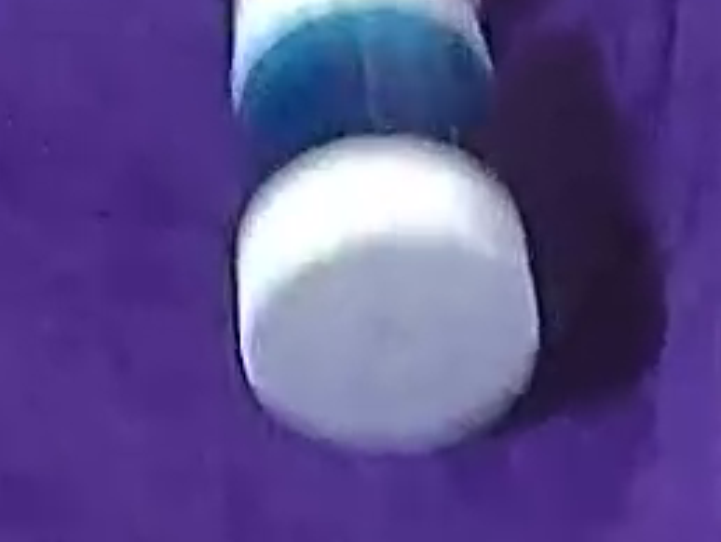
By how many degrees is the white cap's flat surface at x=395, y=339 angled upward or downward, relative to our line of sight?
40 deg down
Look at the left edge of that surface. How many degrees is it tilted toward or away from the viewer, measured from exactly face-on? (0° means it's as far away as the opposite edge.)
5 deg toward
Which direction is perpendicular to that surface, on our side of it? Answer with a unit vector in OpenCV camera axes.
x=0.06, y=0.61, z=-0.79
